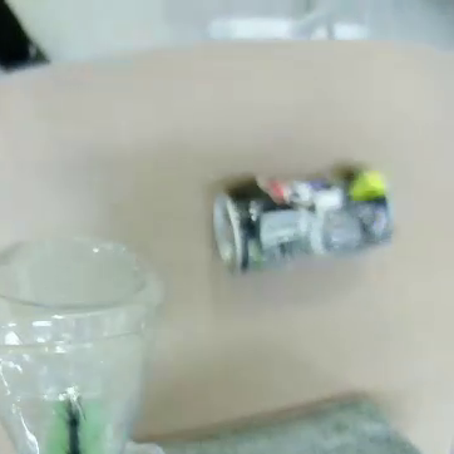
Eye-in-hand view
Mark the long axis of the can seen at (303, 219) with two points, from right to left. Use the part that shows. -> (391, 208) and (214, 231)
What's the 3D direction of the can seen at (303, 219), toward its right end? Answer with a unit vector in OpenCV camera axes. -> [0.95, -0.15, 0.28]
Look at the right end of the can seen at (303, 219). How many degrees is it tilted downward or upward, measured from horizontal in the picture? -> 7 degrees up
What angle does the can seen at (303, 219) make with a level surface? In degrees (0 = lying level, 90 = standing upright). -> 3 degrees
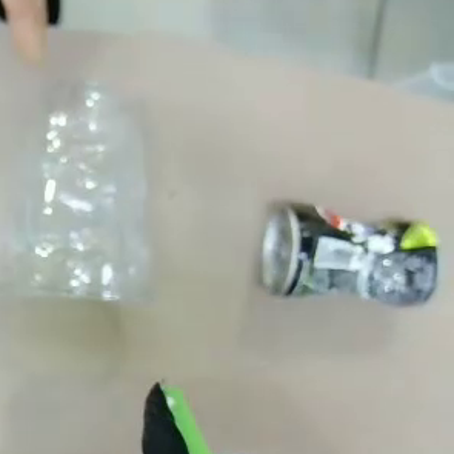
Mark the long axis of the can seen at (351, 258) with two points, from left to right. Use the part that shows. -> (262, 245) and (438, 271)
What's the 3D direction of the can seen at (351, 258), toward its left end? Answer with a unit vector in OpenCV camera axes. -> [-0.95, -0.11, -0.29]
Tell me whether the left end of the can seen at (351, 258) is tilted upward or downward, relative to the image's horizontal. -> Up
